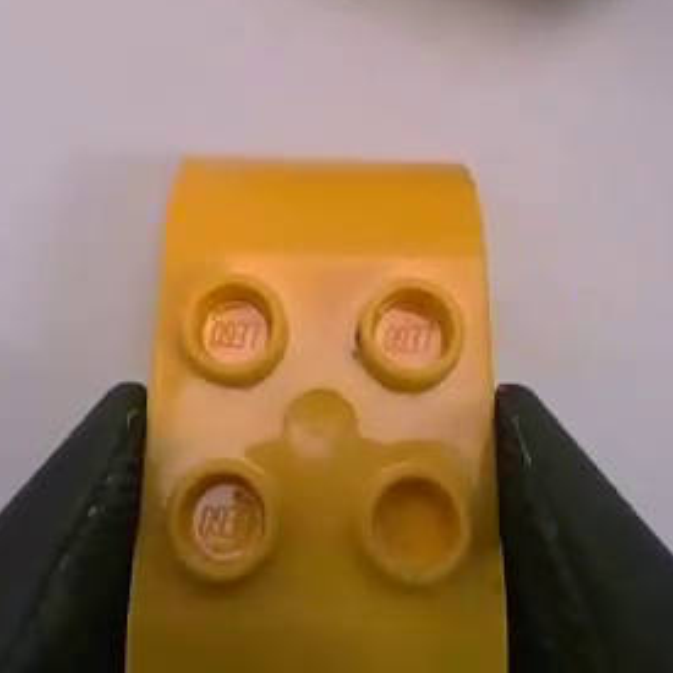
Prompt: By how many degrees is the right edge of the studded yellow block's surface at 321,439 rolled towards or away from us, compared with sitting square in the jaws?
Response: towards by 1°

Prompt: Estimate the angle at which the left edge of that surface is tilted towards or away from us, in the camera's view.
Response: 0°

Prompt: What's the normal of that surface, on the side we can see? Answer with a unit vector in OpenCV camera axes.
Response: x=0.01, y=-0.17, z=-0.98

